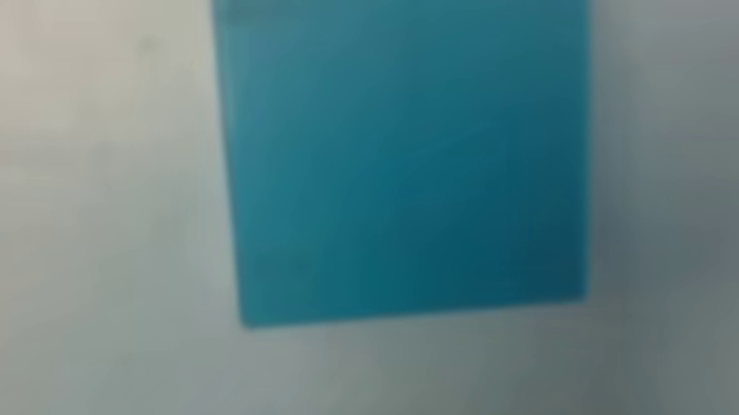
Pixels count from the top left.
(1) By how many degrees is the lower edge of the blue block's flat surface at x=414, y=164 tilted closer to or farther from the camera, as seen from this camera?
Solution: farther from the camera by 1°
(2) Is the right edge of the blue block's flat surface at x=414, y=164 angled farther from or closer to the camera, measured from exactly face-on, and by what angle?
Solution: farther from the camera by 6°
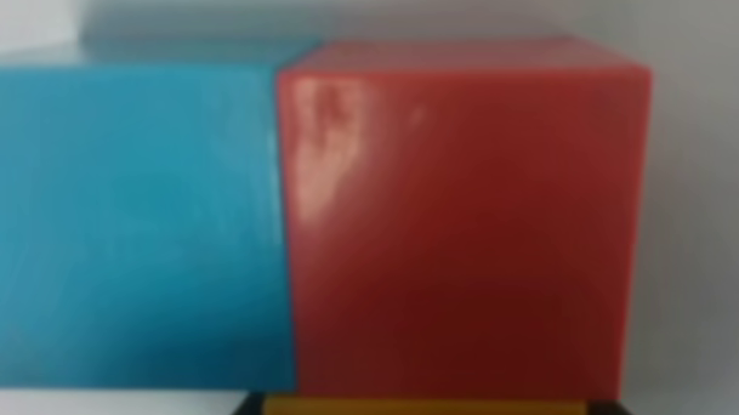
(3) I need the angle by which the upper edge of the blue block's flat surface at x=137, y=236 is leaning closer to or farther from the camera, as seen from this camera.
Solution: closer to the camera by 20°
